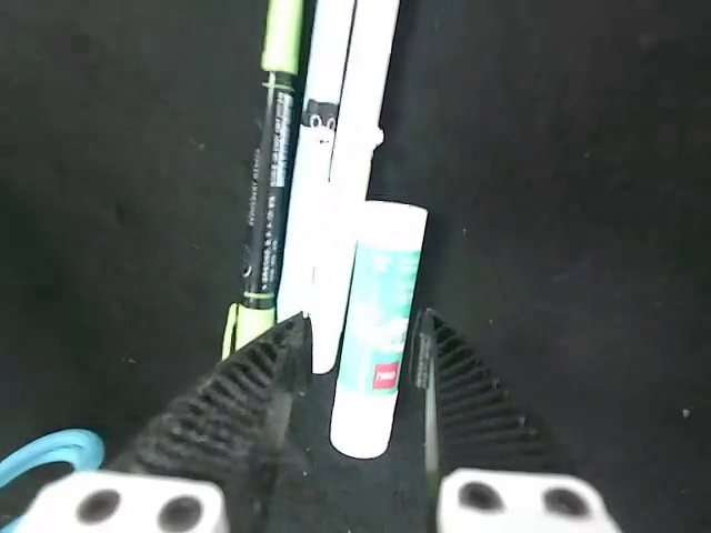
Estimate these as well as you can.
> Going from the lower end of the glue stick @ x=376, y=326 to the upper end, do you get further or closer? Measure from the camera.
Closer
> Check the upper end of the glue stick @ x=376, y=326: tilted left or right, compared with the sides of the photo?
Right
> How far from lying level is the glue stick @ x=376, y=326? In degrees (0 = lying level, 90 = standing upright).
1°
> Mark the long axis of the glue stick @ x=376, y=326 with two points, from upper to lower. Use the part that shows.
x=395, y=202 and x=355, y=458
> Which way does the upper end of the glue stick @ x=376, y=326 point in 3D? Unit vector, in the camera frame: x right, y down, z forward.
x=0.13, y=-0.95, z=-0.28
